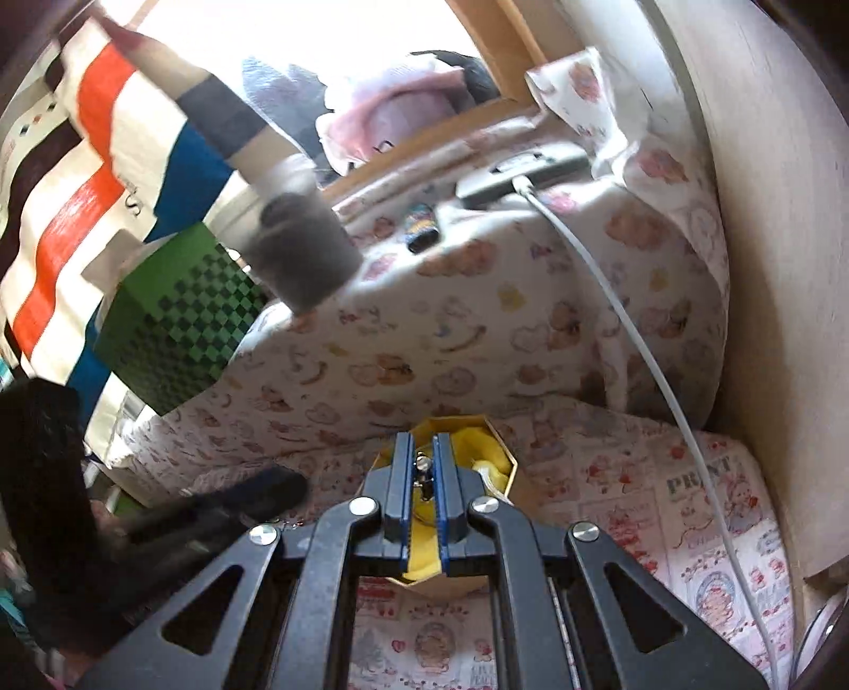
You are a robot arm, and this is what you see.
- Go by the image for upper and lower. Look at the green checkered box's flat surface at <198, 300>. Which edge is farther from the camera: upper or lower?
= The upper edge
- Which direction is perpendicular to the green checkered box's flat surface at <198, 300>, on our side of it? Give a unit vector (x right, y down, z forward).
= [0.88, -0.32, -0.34]
